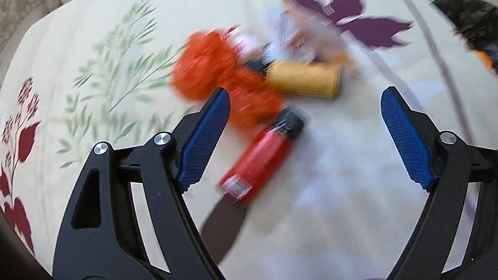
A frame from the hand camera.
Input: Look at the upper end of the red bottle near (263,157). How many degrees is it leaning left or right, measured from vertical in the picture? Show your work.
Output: Ends: upper (296,113); lower (230,199)
Result: Right by 37 deg.
